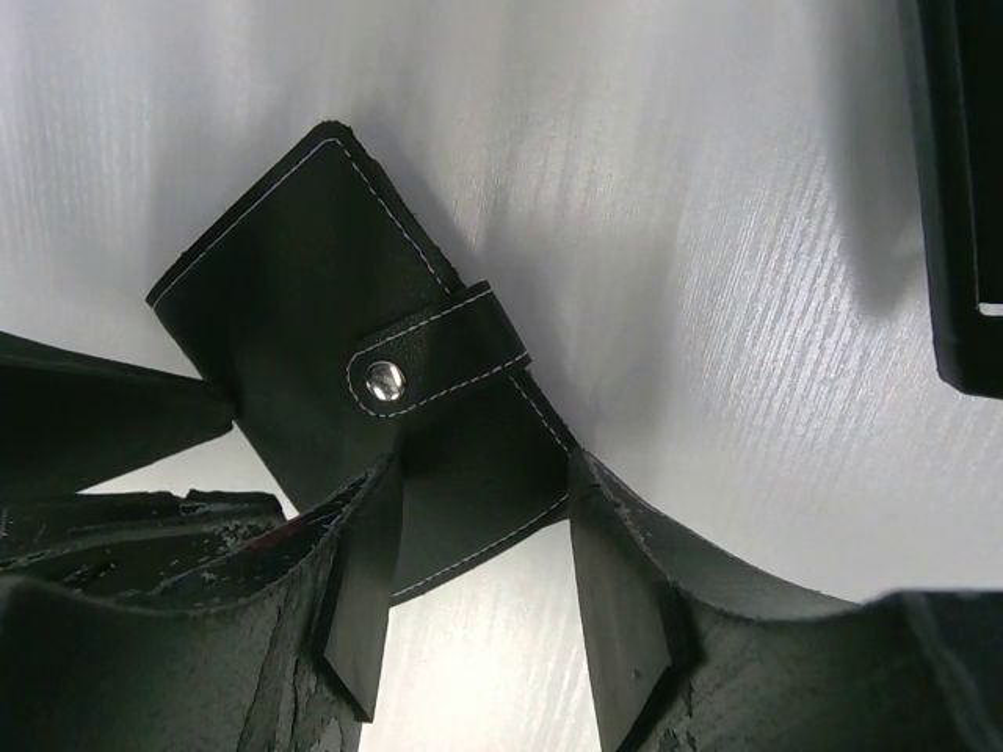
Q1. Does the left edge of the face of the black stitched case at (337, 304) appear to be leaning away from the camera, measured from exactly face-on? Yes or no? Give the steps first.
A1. Normal (right, down, forward): x=-0.25, y=0.32, z=-0.91
Result: yes

